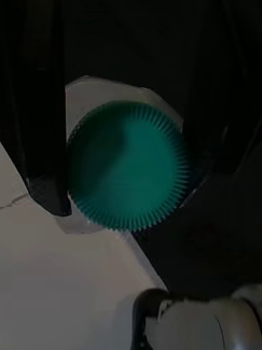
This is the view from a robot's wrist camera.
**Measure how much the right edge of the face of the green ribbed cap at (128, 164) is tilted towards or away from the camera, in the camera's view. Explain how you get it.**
Normal (right, down, forward): [0.08, 0.05, -1.00]
Result: Away by 5°

